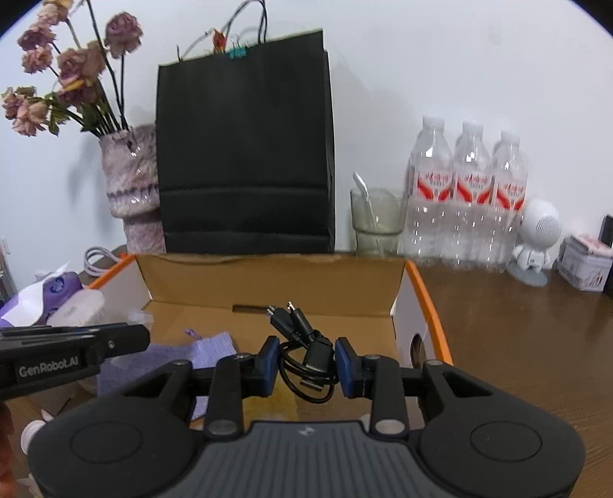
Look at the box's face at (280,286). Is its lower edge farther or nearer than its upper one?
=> Farther
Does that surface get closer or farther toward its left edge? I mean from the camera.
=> Farther
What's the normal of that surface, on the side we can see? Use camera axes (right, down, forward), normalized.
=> (-0.14, 0.40, -0.91)
